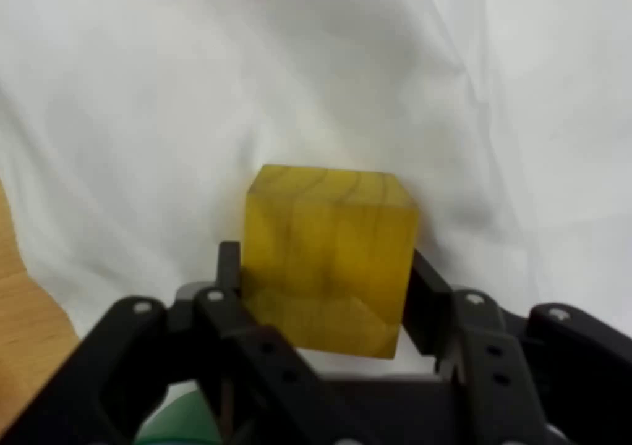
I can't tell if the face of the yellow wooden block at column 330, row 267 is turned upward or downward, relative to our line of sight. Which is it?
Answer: down
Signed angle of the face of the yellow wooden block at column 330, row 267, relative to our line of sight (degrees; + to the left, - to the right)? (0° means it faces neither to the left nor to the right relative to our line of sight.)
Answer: -2
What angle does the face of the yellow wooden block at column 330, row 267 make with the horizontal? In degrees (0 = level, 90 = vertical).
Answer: 4 deg
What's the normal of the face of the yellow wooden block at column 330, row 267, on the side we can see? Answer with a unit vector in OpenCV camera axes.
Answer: x=0.01, y=0.26, z=-0.97
